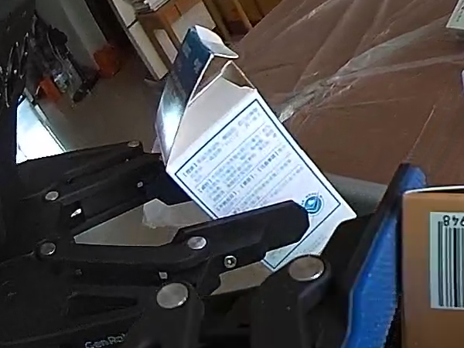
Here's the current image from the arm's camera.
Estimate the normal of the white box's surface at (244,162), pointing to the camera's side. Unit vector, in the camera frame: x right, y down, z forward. x=0.24, y=0.41, z=-0.88
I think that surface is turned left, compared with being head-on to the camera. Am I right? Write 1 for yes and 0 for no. 0
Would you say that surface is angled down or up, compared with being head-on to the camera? down
